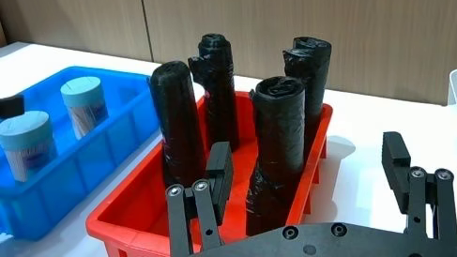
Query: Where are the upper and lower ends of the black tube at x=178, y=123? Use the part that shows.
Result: x=167, y=62 and x=188, y=186
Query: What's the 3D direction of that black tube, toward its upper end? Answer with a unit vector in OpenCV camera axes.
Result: [-0.12, -0.84, -0.53]
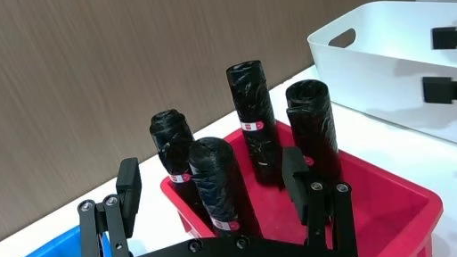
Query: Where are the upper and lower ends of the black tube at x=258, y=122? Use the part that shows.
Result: x=243, y=62 and x=274, y=186
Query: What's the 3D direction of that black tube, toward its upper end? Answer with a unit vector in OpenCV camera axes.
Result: [-0.24, -0.87, -0.44]
